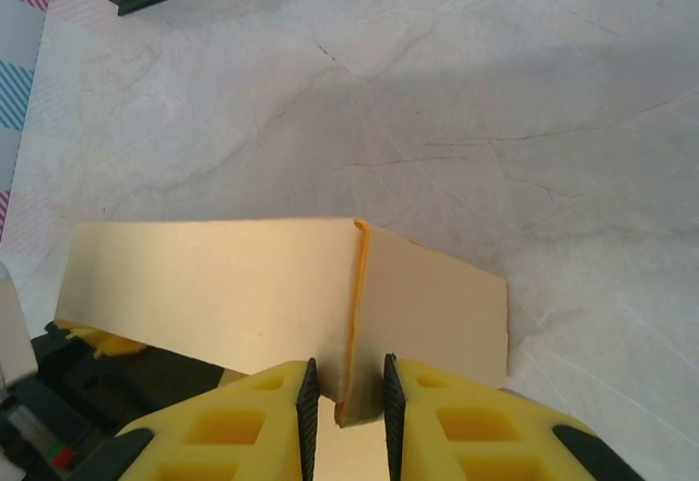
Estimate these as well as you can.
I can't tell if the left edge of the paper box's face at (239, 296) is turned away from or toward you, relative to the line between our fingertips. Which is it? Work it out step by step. Normal (right, down, forward): [-0.60, -0.16, -0.78]
Line between the fingertips: [1.00, -0.01, 0.00]
Result: away
